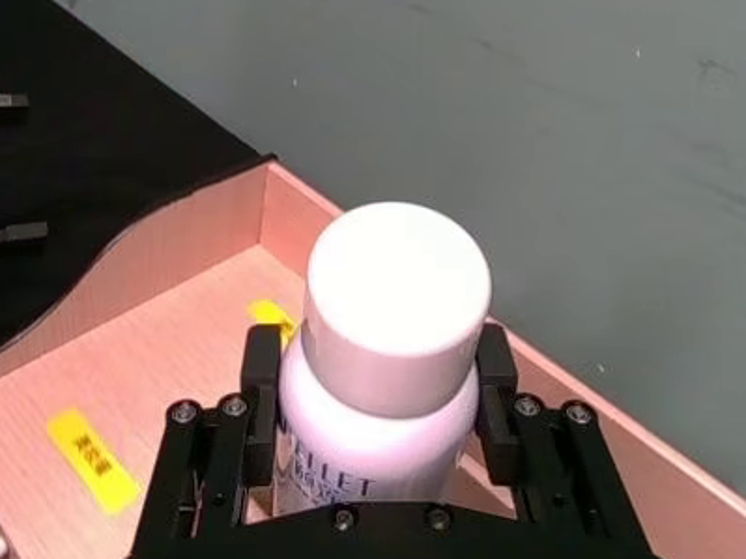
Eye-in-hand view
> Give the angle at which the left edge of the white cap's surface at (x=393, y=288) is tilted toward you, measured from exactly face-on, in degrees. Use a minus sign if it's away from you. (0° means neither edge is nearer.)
7
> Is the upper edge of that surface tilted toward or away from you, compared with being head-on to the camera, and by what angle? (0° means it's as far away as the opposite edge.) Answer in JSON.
{"direction": "away", "degrees": 38}
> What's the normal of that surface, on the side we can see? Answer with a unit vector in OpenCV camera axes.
[0.07, -0.63, -0.78]
